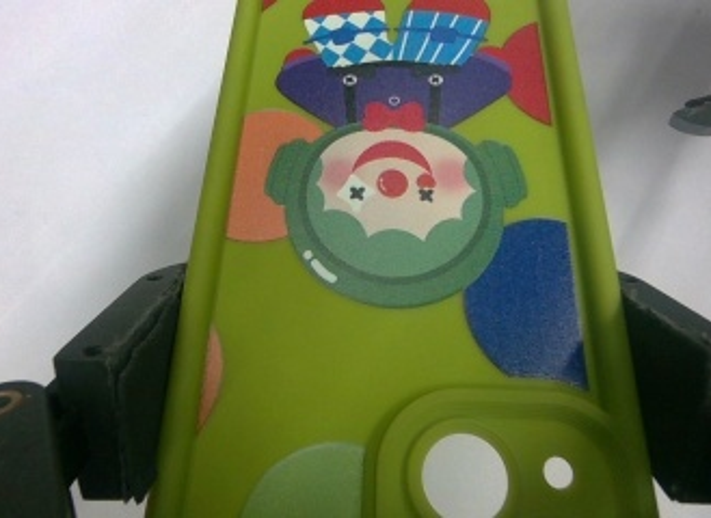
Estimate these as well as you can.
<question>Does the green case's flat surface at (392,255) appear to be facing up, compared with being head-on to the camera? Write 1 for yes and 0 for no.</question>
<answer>1</answer>
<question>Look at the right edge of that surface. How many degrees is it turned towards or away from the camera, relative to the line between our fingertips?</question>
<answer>towards the camera by 4°</answer>
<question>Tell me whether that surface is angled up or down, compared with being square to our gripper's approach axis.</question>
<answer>up</answer>
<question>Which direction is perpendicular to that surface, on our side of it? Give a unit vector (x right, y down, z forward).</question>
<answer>x=-0.04, y=-0.35, z=-0.94</answer>
